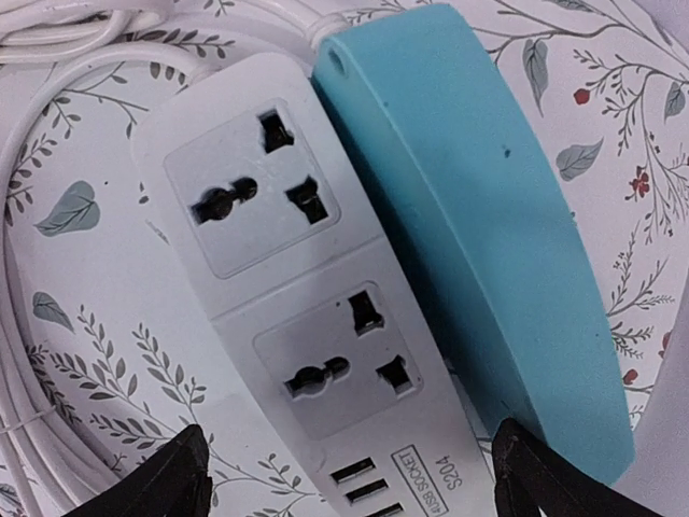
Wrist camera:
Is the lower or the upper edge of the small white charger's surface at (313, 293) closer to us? upper
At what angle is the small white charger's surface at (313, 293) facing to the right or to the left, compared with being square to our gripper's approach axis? right by 5°
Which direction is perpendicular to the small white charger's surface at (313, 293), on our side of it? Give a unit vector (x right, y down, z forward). x=0.08, y=0.09, z=-0.99
